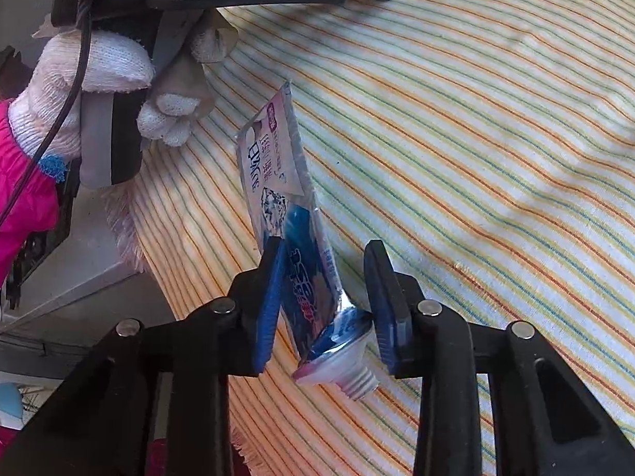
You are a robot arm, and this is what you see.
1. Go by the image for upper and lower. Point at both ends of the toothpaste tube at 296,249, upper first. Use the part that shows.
251,92 and 350,401
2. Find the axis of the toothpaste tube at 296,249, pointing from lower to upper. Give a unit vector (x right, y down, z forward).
(-0.29, -0.79, 0.54)
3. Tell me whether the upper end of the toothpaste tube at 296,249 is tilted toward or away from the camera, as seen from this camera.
away
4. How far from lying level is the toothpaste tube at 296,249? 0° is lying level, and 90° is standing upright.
12°
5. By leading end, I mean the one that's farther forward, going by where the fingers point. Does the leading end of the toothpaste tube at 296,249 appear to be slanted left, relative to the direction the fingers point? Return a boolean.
true
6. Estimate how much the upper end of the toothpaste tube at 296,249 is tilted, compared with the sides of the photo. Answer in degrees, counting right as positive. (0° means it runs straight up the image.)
-18
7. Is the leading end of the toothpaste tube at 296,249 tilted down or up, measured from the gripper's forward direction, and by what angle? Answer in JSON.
{"direction": "up", "degrees": 27}
